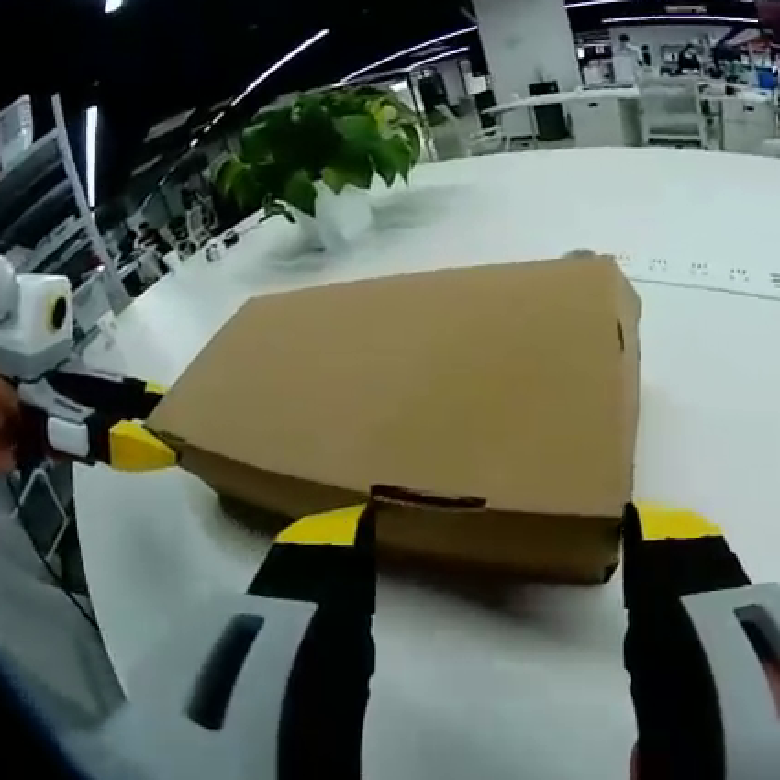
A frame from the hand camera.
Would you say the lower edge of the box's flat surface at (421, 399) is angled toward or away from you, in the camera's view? toward
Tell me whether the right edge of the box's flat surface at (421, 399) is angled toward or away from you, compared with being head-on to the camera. toward
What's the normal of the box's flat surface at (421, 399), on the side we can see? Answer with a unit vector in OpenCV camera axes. (-0.38, -0.68, -0.62)
